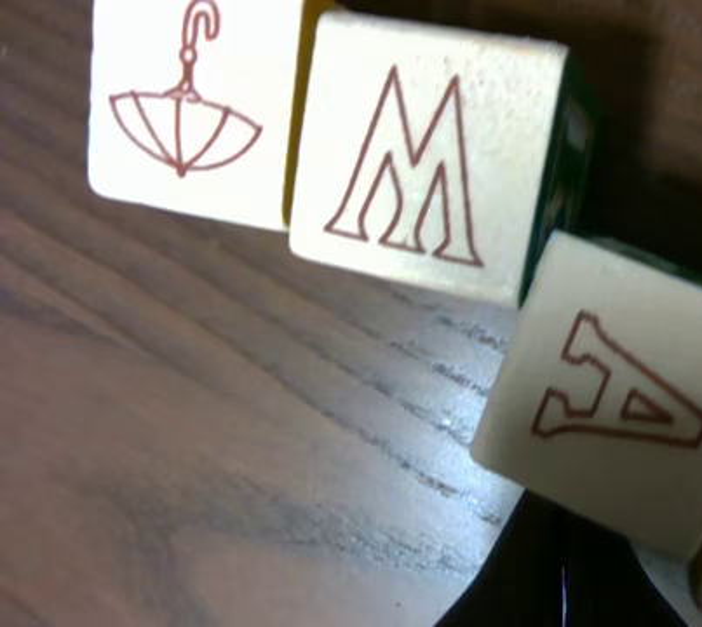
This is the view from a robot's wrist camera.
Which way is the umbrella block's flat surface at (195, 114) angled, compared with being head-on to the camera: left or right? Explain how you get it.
Normal (right, down, forward): [-0.52, 0.12, -0.85]
Result: left

